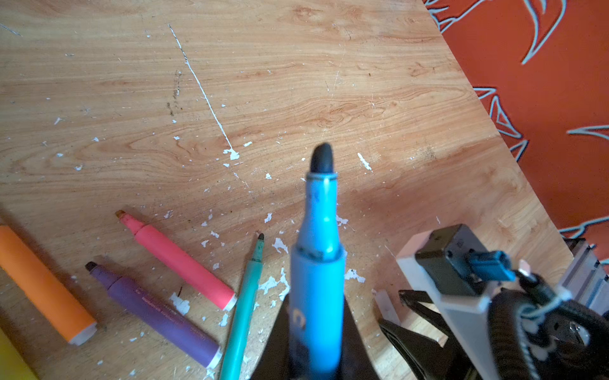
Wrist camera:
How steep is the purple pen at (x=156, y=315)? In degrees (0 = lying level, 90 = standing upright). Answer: 1 deg
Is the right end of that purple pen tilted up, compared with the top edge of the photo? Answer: nope
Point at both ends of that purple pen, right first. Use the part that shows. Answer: (x=218, y=362) and (x=88, y=263)
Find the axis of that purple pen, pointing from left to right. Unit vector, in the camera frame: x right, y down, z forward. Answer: (0.78, 0.62, 0.06)
